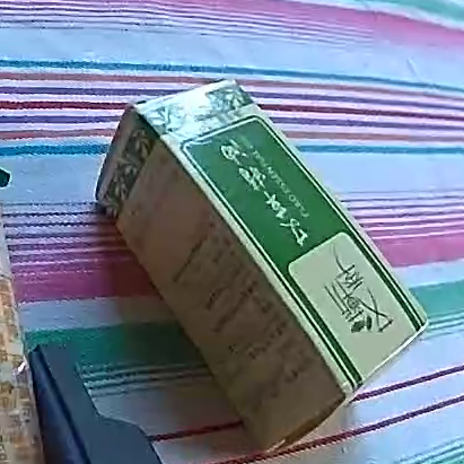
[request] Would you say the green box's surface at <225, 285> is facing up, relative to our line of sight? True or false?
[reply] False
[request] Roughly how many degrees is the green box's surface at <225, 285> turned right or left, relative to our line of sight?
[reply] Left by 44°
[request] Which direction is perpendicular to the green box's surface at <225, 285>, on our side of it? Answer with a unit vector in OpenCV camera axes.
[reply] [-0.64, 0.29, -0.71]
